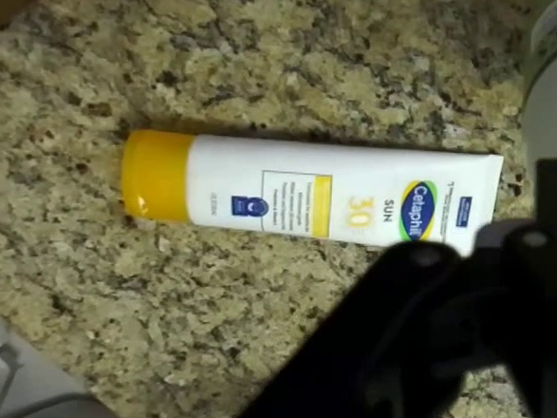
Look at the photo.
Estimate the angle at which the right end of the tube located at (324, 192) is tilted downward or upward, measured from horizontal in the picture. Downward by 5 degrees
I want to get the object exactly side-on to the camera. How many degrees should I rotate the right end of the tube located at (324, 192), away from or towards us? Turn it away from us by 2 degrees
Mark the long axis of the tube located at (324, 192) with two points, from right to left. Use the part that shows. (498, 208) and (120, 174)
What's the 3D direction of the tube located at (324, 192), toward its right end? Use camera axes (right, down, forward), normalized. (0.99, 0.11, -0.09)
